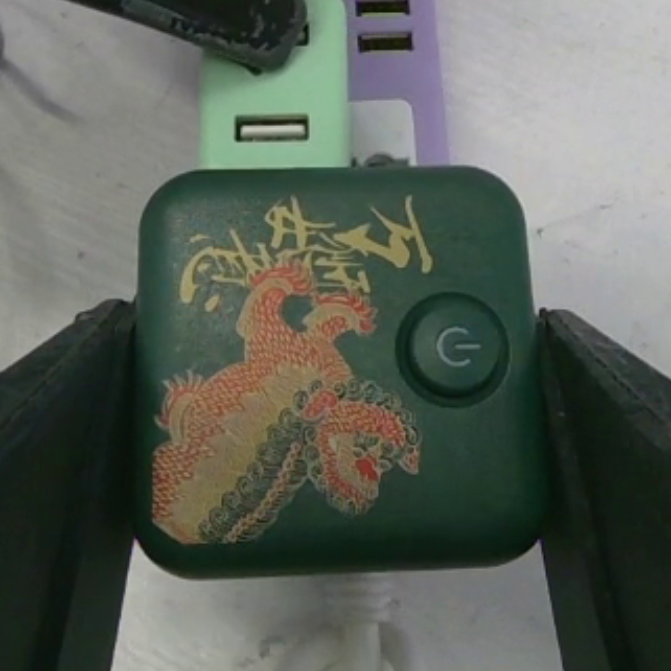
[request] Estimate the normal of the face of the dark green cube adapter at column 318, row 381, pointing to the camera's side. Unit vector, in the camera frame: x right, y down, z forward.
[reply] x=0.00, y=-0.20, z=-0.98
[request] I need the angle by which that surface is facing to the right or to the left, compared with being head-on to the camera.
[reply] Left by 1 degree.
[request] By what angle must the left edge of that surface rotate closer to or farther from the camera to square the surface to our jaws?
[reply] Turn it farther from the camera by 1 degree.
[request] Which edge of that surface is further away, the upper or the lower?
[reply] Upper.
